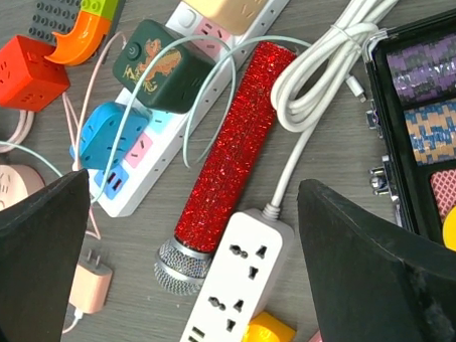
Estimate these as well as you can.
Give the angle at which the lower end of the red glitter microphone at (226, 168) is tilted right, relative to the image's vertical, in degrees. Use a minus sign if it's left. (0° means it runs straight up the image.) -23
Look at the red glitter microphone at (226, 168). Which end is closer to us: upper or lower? upper
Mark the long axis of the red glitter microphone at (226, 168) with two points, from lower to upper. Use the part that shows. (173, 293) and (278, 45)
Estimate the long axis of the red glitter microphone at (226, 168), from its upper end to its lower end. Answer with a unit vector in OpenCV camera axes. [-0.39, 0.91, 0.15]
